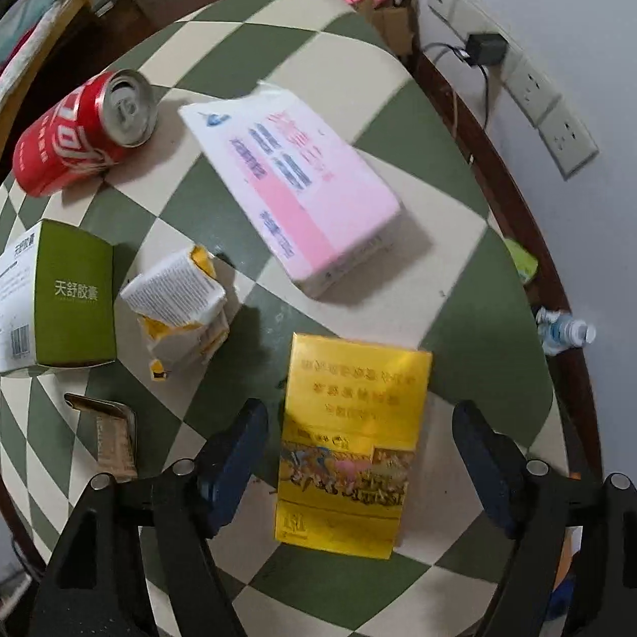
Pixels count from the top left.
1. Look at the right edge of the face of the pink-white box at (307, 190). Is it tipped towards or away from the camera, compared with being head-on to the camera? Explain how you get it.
Normal (right, down, forward): [-0.14, -0.04, -0.99]
Result: Towards
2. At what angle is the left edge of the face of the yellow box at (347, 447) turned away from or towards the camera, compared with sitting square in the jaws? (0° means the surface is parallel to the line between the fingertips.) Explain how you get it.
Normal (right, down, forward): [-0.18, -0.08, -0.98]
Line between the fingertips: [0.99, 0.00, -0.13]
Result: 3° away
